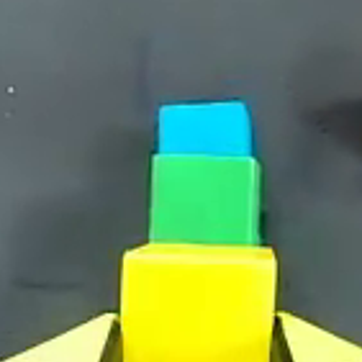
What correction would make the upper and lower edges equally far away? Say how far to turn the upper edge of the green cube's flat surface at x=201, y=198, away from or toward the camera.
Turn it toward the camera by 1 deg.
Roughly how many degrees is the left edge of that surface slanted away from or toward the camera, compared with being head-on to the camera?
Away by 8 deg.
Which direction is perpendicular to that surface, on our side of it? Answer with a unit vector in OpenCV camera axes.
(-0.17, -0.05, -0.98)
